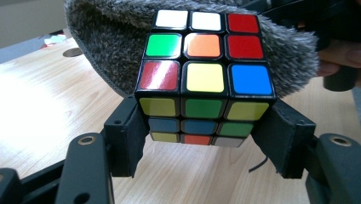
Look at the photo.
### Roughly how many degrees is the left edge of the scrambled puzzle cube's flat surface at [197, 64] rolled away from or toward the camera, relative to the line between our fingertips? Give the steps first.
Normal (right, down, forward): x=-0.01, y=-0.37, z=-0.93
Line between the fingertips: x=1.00, y=0.00, z=0.00
Result: 1 degree away

